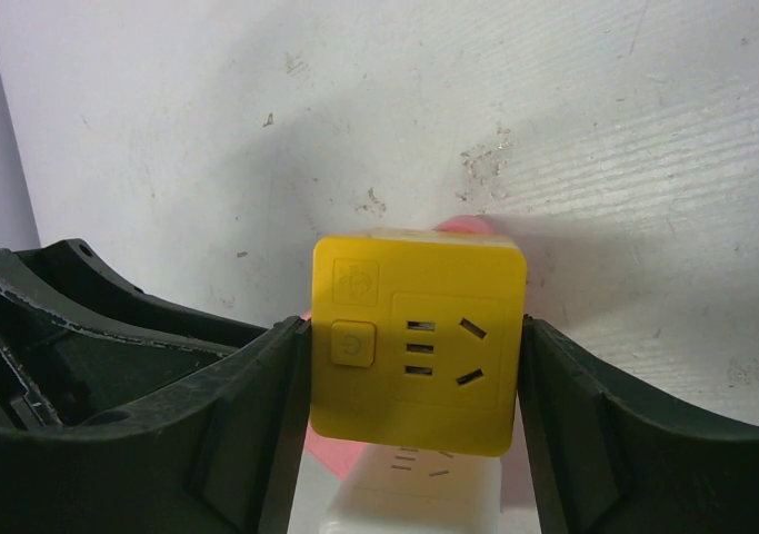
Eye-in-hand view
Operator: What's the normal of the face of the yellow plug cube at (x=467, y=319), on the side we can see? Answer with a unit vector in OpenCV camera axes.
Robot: [-0.23, 0.07, -0.97]
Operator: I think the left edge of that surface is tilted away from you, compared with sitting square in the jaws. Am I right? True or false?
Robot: true
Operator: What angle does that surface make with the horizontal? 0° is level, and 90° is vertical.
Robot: 28 deg
